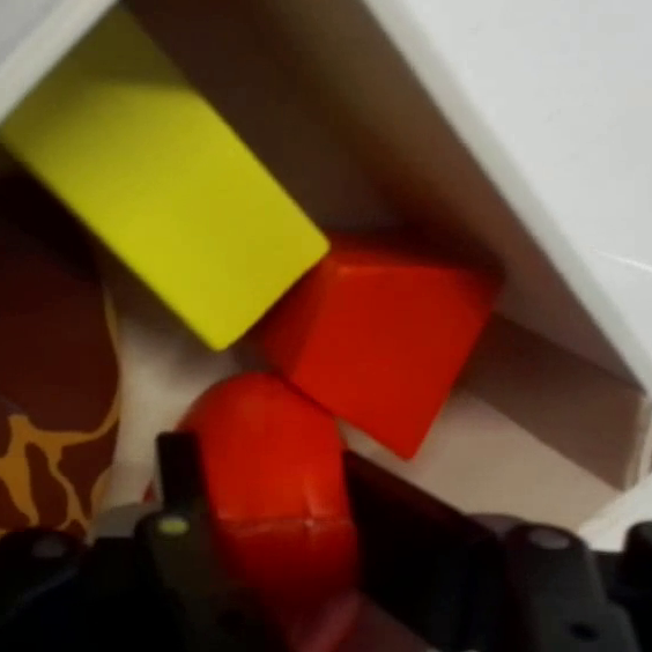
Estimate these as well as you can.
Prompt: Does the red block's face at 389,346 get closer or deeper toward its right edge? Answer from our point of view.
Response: Deeper

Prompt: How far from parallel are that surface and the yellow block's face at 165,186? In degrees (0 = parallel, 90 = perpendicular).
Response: 16°

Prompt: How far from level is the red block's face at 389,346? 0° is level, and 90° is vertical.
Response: 8°

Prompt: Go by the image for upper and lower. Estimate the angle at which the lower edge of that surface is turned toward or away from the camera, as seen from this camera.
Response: 17° away

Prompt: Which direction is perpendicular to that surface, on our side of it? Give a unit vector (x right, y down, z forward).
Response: x=0.24, y=0.25, z=-0.94

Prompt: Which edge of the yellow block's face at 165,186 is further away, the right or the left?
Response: Right

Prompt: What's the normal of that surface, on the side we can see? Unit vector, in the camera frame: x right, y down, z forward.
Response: x=0.50, y=0.26, z=-0.82

